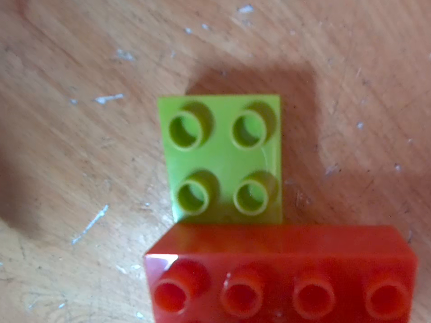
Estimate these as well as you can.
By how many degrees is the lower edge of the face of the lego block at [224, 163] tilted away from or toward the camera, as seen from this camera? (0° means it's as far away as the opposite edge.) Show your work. Normal (right, down, forward): [-0.23, 0.11, -0.97]
Result: away by 7 deg
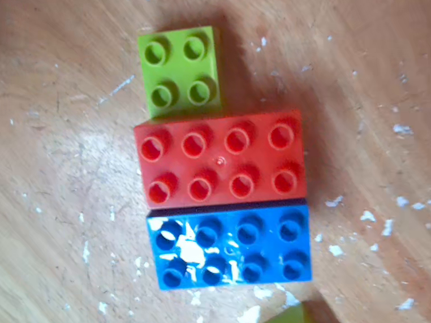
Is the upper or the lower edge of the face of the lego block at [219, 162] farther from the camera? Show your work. Normal (right, down, forward): [-0.21, 0.18, -0.96]
Result: lower
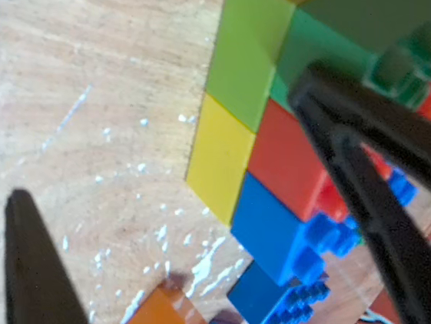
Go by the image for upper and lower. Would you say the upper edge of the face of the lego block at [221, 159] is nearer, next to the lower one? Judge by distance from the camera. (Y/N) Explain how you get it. Normal (right, down, forward): [-0.61, 0.50, -0.61]
Result: Y
